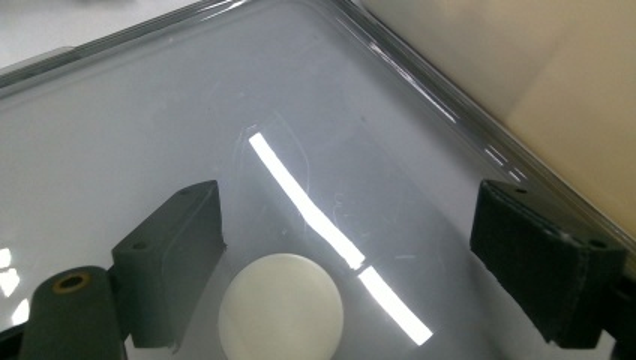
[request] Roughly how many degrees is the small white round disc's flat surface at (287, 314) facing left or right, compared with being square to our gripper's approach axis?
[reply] 2° left.
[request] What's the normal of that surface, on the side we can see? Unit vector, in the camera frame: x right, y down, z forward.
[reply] [-0.02, -0.44, -0.90]
